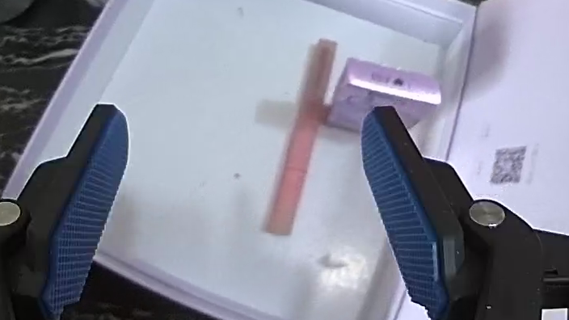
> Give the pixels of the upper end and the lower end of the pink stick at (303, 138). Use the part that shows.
(326, 39) and (277, 235)
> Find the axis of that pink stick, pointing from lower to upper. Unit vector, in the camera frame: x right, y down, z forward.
x=0.24, y=-0.94, z=0.24
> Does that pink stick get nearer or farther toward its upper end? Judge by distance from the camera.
farther
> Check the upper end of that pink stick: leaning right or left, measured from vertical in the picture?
right
